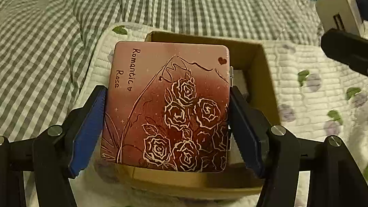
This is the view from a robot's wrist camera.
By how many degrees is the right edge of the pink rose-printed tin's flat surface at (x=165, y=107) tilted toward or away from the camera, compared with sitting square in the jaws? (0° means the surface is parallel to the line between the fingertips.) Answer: toward the camera by 4°
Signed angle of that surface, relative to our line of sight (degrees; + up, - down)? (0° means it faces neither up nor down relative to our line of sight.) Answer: 5
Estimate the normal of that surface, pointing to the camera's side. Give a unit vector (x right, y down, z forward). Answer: x=0.03, y=-0.10, z=-0.99
